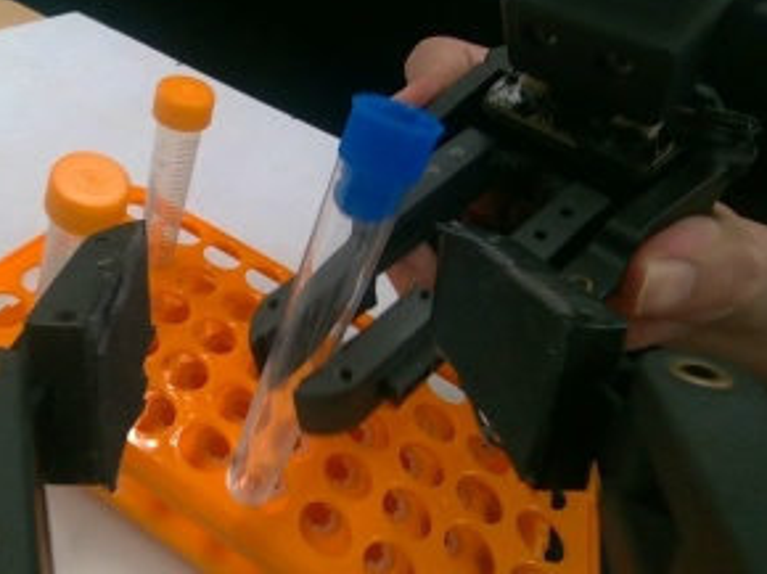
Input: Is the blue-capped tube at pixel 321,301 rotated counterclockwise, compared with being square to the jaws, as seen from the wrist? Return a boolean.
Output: False
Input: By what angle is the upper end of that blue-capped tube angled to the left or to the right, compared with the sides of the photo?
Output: 22° to the right
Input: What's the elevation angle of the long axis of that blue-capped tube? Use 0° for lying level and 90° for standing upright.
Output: 85°
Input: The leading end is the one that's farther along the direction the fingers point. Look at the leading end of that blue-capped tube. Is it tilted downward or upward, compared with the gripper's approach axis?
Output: Downward
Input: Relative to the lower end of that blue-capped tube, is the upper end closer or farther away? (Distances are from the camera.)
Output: Closer
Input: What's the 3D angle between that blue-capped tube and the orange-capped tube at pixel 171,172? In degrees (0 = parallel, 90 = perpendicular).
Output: 9°
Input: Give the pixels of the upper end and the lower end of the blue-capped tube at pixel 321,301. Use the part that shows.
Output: 402,103 and 239,501
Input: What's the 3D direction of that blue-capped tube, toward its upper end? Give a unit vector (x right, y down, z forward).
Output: [0.36, -0.77, -0.53]
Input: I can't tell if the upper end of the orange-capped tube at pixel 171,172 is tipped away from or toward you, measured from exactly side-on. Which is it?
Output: Toward me
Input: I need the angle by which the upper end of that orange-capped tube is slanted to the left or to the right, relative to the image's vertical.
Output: 9° to the right
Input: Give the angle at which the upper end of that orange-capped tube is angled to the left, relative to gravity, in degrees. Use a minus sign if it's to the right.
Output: 3
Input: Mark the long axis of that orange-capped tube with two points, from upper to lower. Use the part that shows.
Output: 187,76 and 156,266
